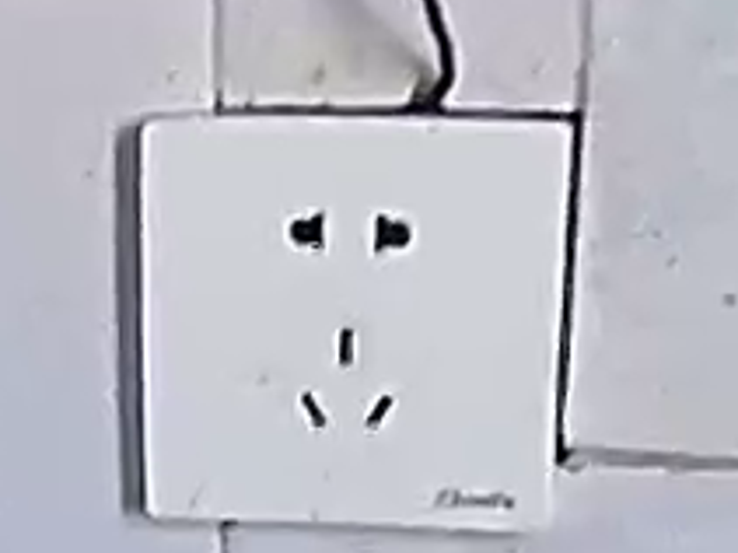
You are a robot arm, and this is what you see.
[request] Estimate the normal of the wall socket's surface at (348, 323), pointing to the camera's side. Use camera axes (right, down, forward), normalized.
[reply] x=-0.20, y=0.19, z=-0.96
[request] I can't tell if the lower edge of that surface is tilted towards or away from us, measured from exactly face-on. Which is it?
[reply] Away from us
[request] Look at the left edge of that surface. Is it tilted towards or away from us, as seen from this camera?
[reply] Away from us
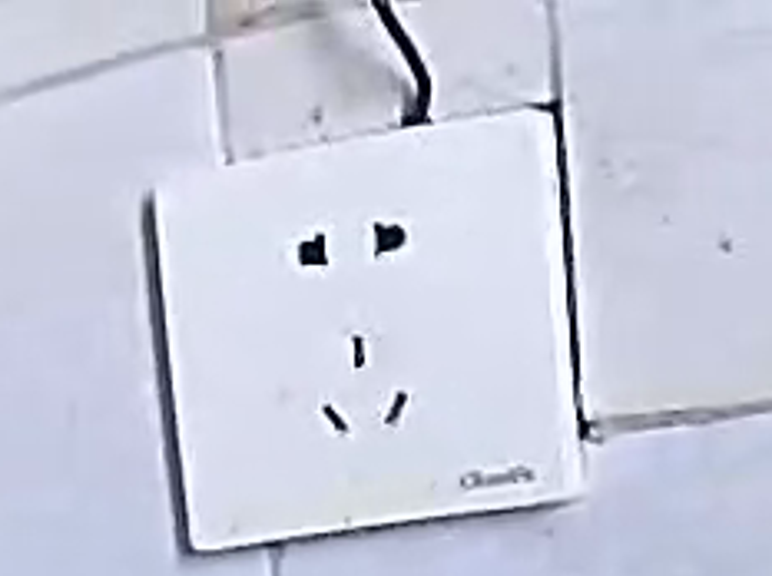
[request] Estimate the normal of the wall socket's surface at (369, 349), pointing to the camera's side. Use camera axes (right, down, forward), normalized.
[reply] x=-0.42, y=-0.06, z=-0.91
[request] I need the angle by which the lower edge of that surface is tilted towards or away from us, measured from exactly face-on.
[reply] 2 degrees towards us
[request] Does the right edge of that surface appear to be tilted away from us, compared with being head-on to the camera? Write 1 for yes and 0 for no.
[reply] 0
